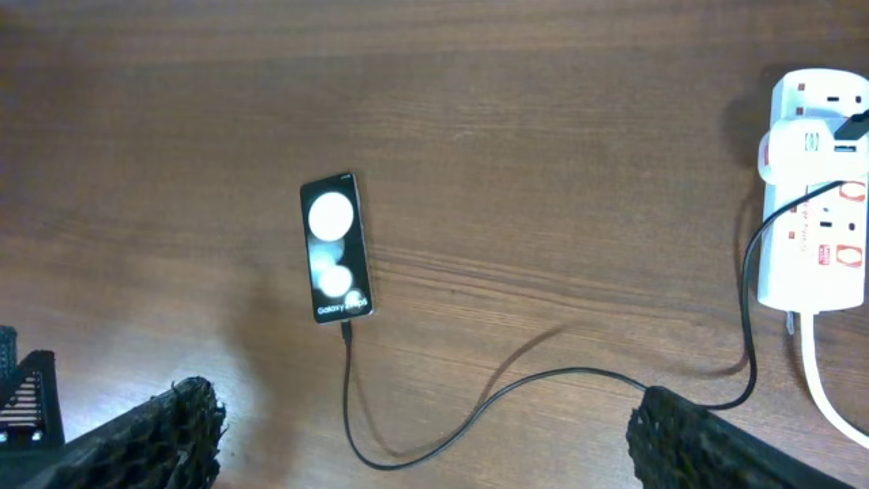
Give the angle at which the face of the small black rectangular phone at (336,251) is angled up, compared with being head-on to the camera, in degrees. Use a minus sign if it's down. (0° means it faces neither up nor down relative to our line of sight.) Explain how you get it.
Normal (right, down, forward): [-0.27, -0.17, -0.95]
Result: 10
